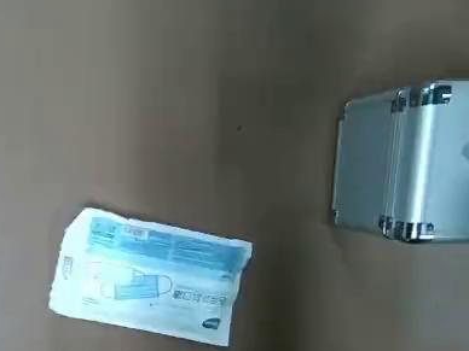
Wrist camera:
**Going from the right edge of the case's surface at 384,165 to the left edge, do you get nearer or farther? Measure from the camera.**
Farther.

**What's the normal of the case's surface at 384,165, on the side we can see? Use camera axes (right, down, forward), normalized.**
x=-0.94, y=-0.03, z=-0.33

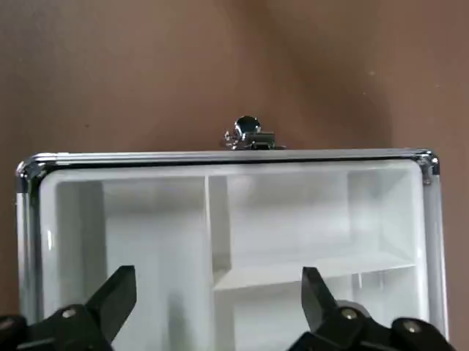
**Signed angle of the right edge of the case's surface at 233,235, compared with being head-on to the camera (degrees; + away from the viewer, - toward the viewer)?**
9

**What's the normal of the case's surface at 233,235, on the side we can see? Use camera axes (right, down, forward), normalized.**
x=0.15, y=-0.02, z=-0.99

